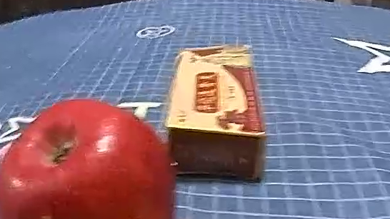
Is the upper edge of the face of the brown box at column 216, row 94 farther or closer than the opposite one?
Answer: farther
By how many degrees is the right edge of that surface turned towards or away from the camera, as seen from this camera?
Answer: 5 deg towards
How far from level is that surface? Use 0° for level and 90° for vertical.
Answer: 1 deg
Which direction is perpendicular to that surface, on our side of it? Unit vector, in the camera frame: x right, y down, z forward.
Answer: [-0.07, -0.88, -0.46]
